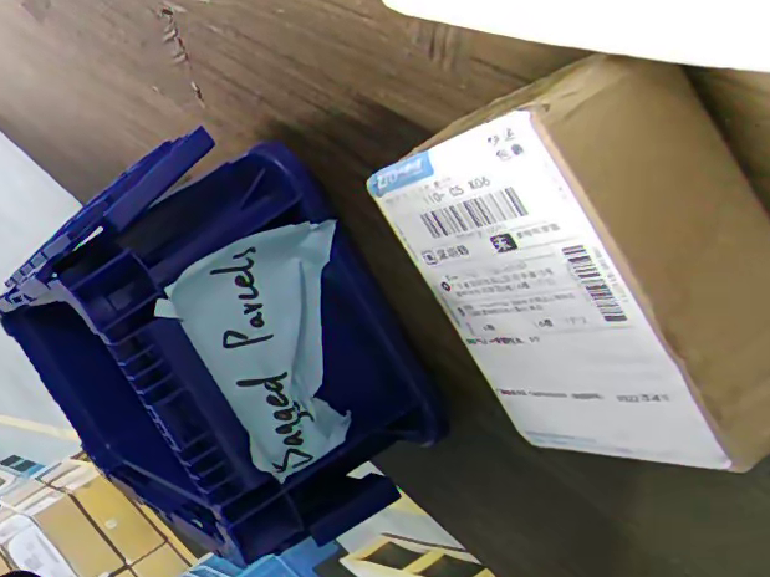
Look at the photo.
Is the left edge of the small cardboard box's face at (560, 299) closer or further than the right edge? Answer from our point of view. Further.
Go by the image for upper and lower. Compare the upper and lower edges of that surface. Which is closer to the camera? Upper.
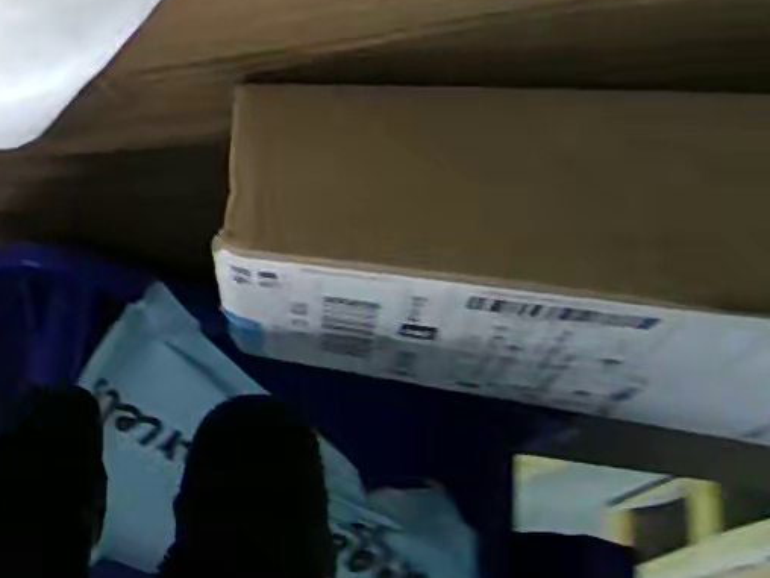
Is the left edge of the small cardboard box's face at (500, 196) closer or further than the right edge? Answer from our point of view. Closer.
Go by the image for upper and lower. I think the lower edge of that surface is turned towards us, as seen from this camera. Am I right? Yes.
